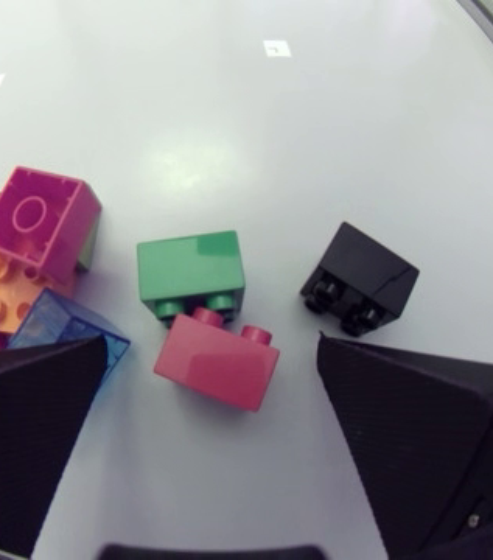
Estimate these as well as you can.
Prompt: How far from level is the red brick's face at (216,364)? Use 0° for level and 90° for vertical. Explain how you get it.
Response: Normal (right, down, forward): (0.07, -0.24, -0.97)
Up: (0.05, -0.30, -0.95)
Result: 4 degrees

